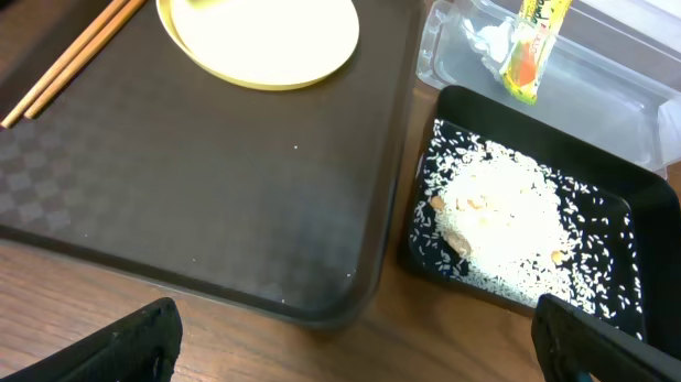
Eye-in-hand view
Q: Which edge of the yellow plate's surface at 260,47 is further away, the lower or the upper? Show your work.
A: Normal (right, down, forward): x=0.21, y=-0.39, z=-0.90
Result: the upper edge
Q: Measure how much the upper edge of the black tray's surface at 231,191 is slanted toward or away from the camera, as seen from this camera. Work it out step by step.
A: Normal (right, down, forward): x=0.24, y=-0.40, z=-0.88
Result: away from the camera by 24 degrees
